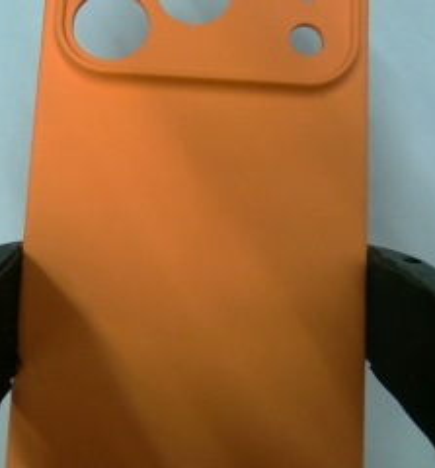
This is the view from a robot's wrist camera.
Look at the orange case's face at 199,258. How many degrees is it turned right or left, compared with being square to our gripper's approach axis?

0°

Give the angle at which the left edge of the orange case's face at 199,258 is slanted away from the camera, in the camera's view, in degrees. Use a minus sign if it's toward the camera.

-7

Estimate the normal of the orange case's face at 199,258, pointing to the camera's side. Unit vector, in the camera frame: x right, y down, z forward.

[0.16, -0.09, -0.98]

